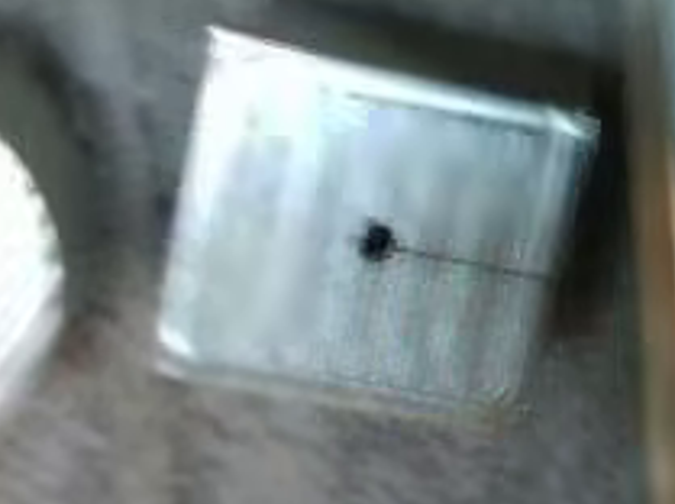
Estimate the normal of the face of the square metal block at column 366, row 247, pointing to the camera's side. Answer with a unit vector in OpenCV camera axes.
(-0.09, 0.24, -0.97)

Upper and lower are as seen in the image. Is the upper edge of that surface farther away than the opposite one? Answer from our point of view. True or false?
false

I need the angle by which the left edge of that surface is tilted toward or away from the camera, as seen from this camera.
5° away

